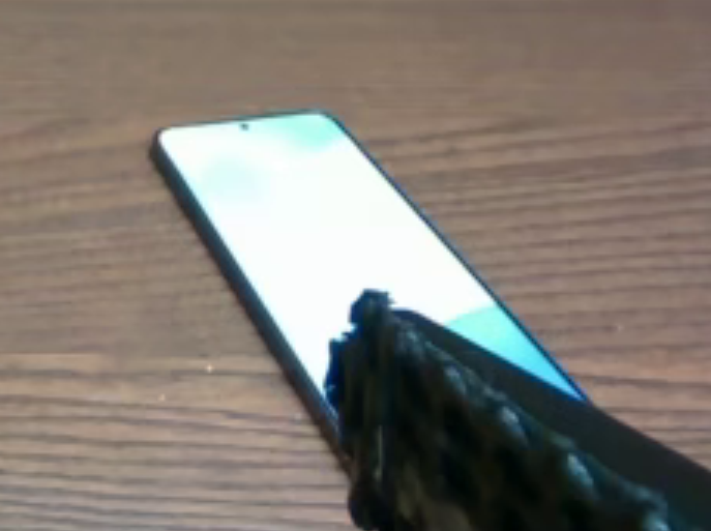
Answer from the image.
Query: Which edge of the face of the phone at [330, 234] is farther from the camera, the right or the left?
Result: Right
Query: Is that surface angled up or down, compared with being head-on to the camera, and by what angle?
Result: Up by 47 degrees
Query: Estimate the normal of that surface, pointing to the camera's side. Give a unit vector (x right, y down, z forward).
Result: x=0.25, y=-0.70, z=-0.67
